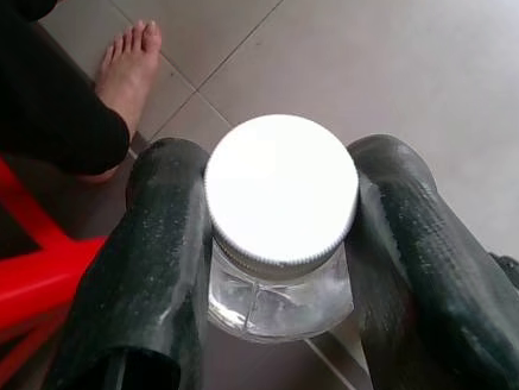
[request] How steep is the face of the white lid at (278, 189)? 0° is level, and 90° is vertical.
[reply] 26 degrees
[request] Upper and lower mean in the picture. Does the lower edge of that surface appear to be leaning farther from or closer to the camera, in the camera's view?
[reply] closer
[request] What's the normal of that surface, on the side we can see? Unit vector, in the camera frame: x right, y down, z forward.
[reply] (-0.01, -0.37, -0.93)
